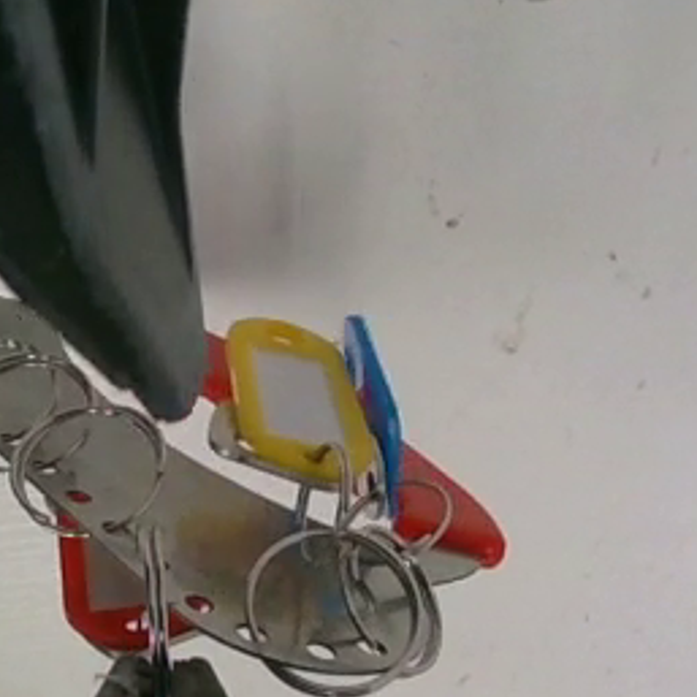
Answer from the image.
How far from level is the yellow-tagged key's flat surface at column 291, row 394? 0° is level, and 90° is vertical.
83°
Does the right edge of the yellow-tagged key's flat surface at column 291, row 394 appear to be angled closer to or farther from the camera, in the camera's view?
farther from the camera
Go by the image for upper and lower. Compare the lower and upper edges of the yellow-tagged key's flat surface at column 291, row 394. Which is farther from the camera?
the upper edge
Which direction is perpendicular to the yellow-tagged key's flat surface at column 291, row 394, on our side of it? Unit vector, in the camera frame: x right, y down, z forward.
(0.34, -0.83, -0.45)
